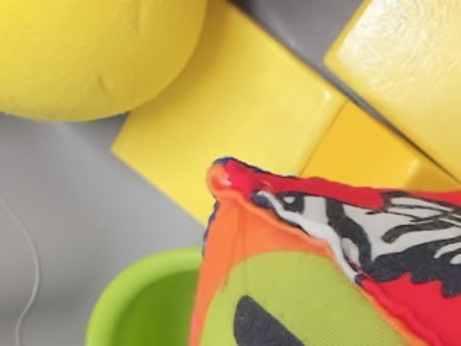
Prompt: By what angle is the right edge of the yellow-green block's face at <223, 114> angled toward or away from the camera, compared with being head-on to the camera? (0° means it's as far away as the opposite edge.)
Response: Toward the camera by 23°

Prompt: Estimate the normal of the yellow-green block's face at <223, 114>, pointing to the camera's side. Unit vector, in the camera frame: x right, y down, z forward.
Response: [-0.38, -0.04, -0.92]

